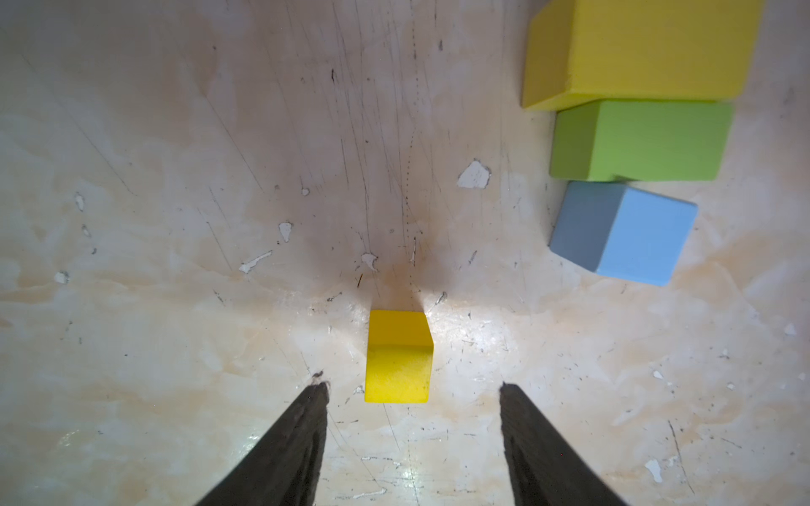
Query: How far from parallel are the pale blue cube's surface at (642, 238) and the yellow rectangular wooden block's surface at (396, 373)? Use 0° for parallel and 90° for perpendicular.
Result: 2 degrees
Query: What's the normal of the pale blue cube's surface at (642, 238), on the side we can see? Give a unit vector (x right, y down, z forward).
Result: (0.07, 0.31, -0.95)
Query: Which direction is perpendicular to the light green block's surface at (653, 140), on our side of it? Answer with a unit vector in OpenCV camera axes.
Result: (0.07, 0.34, -0.94)
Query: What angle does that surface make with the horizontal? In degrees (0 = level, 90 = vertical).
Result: 3 degrees
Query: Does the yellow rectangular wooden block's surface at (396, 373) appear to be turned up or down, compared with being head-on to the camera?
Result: down
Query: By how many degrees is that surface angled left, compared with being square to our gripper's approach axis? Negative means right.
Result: -5
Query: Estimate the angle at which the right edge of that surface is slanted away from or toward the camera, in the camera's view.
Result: 4 degrees away from the camera
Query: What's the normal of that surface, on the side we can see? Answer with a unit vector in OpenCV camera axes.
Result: (0.08, 0.29, -0.95)
